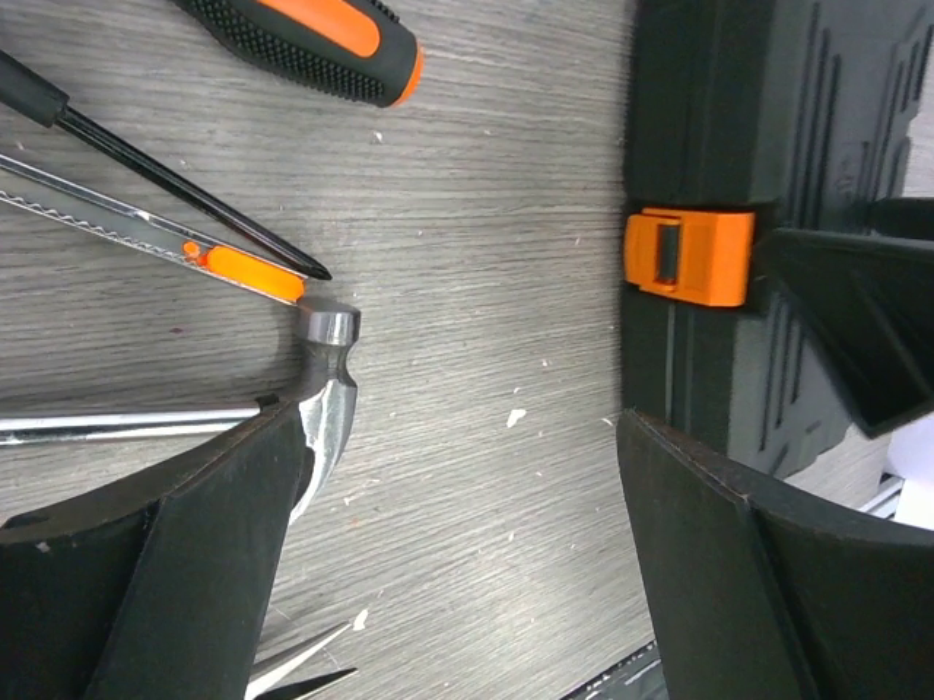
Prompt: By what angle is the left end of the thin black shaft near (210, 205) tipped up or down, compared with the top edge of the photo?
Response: Up by 31 deg.

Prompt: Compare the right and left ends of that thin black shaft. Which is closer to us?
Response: Left.

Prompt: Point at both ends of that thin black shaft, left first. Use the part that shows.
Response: (61, 114) and (330, 278)

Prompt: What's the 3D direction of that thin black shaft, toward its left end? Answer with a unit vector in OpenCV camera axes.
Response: [-0.63, -0.40, -0.66]

